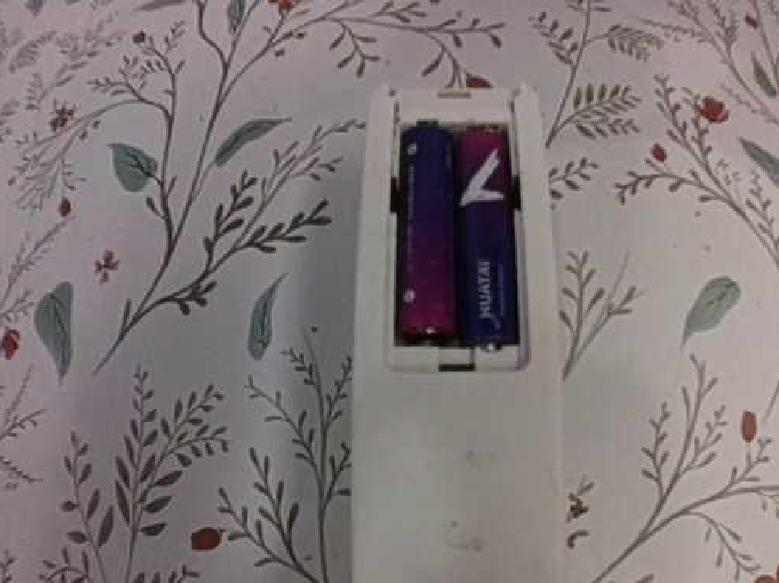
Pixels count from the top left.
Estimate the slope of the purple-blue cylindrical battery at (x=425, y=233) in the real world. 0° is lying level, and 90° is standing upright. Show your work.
Ends: upper (x=425, y=124); lower (x=426, y=342)
Axis, lower to upper (right, down, forward): (0.01, -0.95, 0.33)
Up: (-0.14, -0.35, -0.93)
Result: 1°
